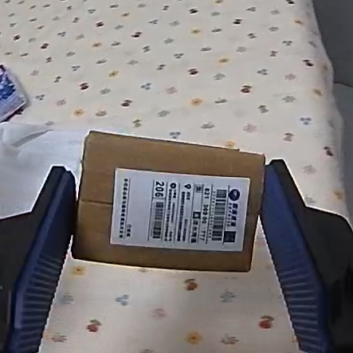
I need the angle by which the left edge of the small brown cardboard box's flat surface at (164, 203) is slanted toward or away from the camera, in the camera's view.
Toward the camera by 4 deg

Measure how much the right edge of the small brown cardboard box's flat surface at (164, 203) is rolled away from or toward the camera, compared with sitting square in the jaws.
Away from the camera by 4 deg

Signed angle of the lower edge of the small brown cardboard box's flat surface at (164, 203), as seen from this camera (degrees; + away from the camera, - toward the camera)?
4

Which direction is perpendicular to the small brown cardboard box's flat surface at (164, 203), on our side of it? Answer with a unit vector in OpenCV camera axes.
(0.10, 0.02, -1.00)

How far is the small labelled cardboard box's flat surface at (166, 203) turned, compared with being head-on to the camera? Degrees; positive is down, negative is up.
4

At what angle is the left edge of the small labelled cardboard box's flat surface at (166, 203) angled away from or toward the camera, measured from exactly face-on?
Toward the camera by 4 deg

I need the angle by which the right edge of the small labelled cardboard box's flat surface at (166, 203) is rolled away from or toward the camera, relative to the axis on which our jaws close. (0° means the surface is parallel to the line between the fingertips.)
Away from the camera by 4 deg

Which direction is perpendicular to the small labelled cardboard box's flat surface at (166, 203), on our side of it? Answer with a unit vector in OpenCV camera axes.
(0.10, 0.02, -1.00)

